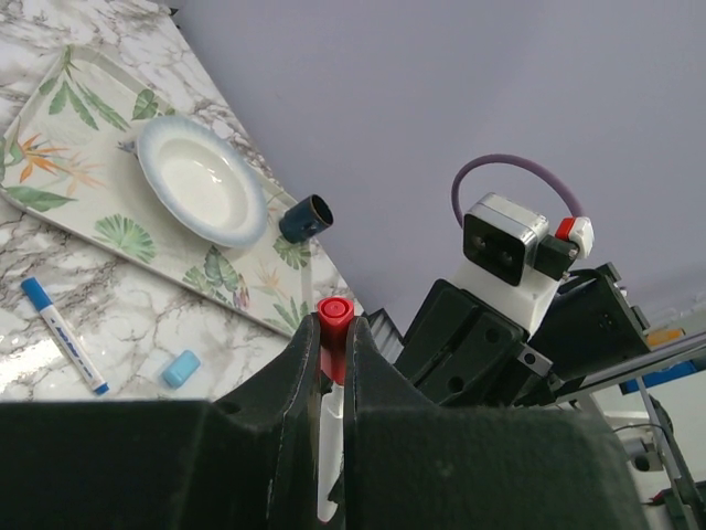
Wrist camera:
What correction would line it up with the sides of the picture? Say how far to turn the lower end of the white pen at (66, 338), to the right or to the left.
Turn it 35° left
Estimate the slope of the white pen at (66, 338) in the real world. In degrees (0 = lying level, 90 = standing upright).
1°
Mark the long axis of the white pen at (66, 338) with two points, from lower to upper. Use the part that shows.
(104, 393) and (26, 279)
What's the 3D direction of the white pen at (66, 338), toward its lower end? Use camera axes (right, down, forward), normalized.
x=0.54, y=0.84, z=0.04
